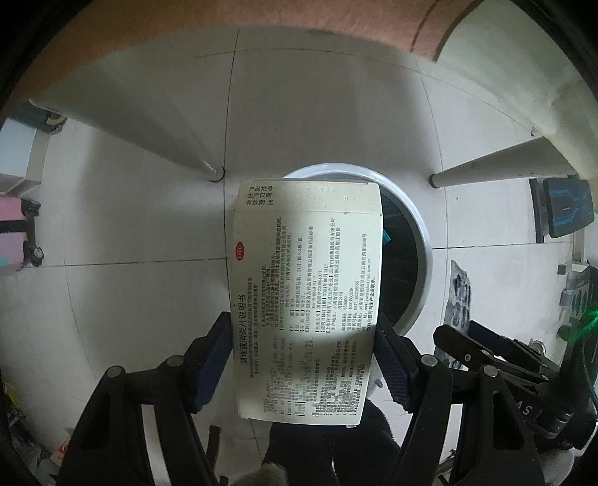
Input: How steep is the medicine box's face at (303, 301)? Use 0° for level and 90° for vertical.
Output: 8 deg
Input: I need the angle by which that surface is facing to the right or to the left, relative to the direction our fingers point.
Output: 0 deg
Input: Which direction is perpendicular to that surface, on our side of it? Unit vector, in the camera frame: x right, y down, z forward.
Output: x=-0.01, y=-0.05, z=-1.00
